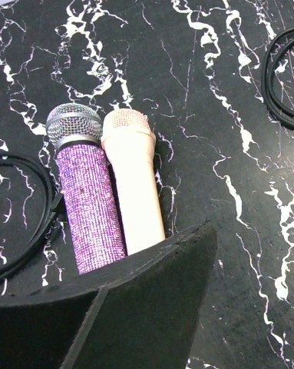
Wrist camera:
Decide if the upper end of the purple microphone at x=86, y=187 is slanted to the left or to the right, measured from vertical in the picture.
left
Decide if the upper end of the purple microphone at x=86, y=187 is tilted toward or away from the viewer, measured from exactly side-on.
away
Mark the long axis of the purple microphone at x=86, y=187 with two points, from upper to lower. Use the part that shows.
x=67, y=103 and x=105, y=267
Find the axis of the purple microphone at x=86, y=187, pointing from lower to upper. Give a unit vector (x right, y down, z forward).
x=-0.22, y=-0.87, z=0.43
